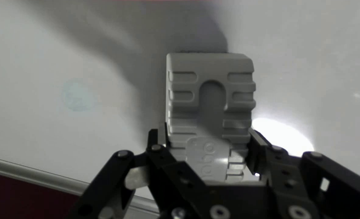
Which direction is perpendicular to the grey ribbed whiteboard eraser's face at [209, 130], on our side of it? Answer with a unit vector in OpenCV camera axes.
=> x=0.11, y=0.22, z=-0.97
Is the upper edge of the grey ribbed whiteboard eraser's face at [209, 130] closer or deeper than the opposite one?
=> closer
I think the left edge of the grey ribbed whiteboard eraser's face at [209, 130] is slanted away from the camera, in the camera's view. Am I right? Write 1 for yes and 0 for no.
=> 0
